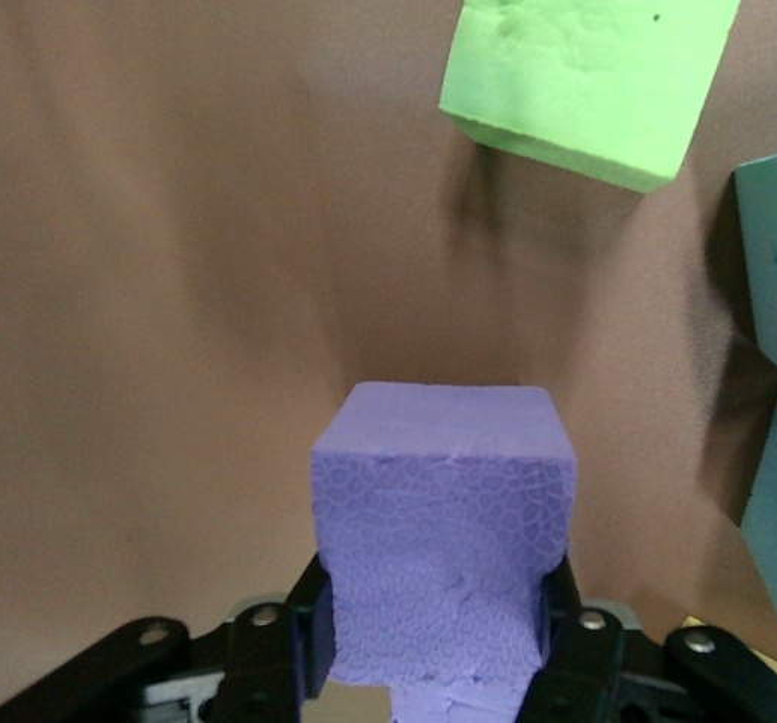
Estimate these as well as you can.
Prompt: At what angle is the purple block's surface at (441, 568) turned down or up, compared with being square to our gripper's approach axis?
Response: down by 10°

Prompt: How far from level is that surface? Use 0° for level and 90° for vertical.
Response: 9°

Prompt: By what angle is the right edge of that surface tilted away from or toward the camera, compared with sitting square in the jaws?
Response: toward the camera by 1°

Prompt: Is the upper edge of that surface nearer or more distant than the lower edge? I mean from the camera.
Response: nearer

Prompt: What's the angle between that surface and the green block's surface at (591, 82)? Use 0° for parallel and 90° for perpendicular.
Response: 10°

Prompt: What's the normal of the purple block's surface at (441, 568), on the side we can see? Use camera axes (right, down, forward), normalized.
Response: x=-0.16, y=0.24, z=-0.96

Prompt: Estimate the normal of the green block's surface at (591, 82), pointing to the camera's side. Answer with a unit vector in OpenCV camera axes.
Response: x=-0.33, y=0.26, z=-0.91

